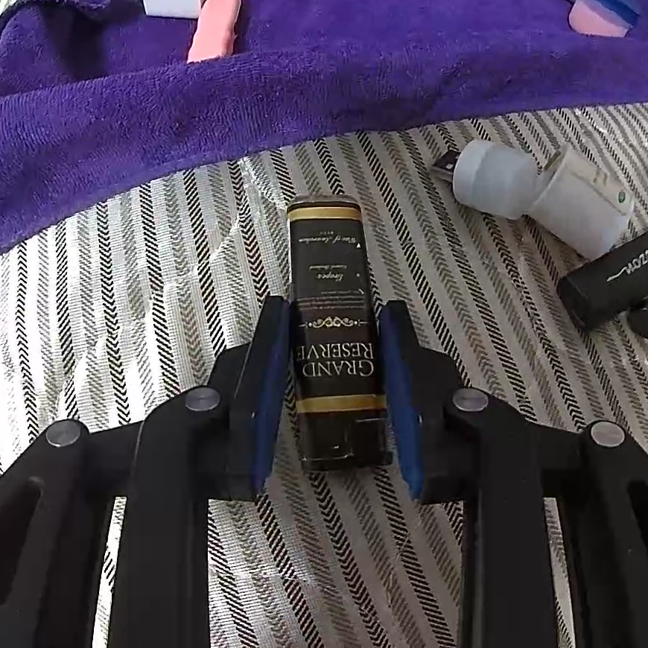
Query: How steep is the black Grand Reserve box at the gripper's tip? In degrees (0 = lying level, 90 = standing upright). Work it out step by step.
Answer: Ends: lower (344,469); upper (323,199)
Axis, upper to lower (right, down, forward): [0.07, 0.97, -0.24]
Up: [0.07, -0.26, -0.96]
Result: 1 degree.
